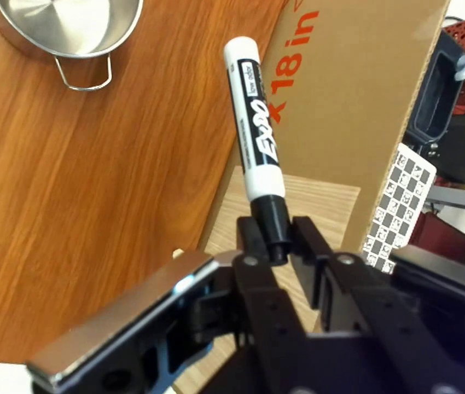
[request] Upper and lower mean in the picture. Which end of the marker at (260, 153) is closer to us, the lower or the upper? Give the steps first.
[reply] Ends: lower (281, 263); upper (238, 37)
Axis, upper to lower (right, down, forward): x=0.15, y=0.93, z=-0.35
Result: the lower end
